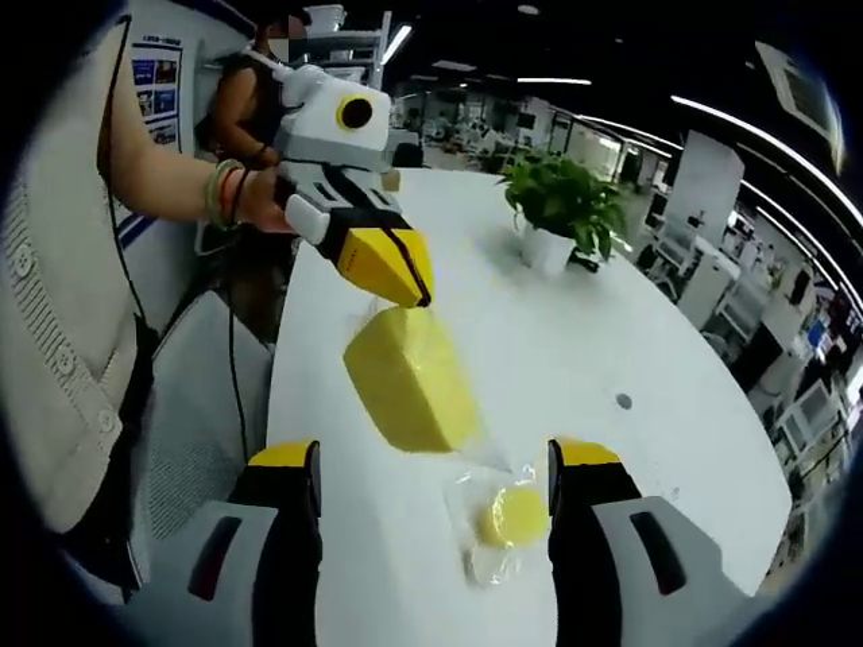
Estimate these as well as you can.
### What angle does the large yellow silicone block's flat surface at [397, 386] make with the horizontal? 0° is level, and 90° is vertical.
73 deg.

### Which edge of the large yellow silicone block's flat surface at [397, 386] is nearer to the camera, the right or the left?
Right.

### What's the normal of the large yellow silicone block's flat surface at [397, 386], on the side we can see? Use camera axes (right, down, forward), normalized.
[-0.63, 0.19, -0.75]

